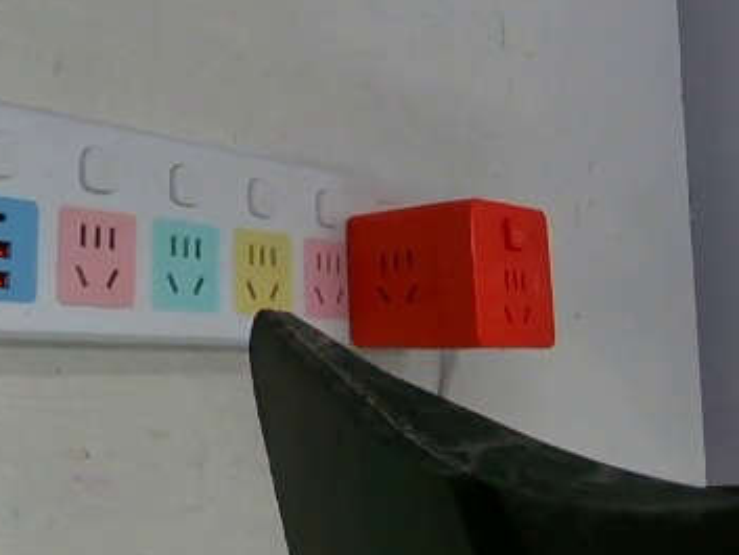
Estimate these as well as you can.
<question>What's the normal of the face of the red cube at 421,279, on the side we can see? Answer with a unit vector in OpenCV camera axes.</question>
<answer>[-0.60, -0.05, -0.80]</answer>
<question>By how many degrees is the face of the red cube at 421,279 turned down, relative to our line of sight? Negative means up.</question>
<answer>-4</answer>
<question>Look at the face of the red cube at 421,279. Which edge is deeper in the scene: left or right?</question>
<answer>The left edge</answer>
